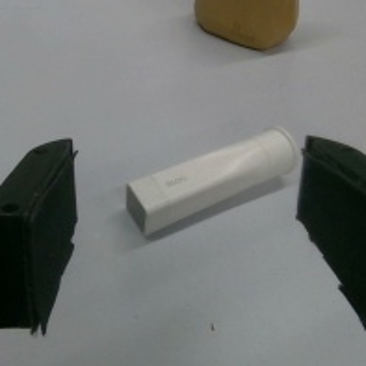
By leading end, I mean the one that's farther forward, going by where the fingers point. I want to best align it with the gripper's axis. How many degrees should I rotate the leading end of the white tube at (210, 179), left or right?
turn it left by 63 degrees
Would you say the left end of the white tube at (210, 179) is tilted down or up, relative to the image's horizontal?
down
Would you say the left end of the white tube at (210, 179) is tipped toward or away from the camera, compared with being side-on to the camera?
toward
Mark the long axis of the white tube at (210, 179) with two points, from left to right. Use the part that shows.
(129, 213) and (294, 144)
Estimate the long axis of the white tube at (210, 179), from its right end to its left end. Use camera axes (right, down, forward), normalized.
x=-0.84, y=0.35, z=-0.42
